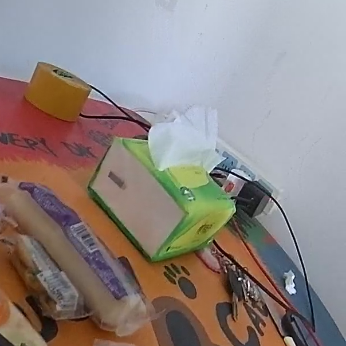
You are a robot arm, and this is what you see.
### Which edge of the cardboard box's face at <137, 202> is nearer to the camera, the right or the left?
Right

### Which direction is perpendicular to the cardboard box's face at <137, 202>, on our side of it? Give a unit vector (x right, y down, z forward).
x=-0.45, y=-0.02, z=-0.89

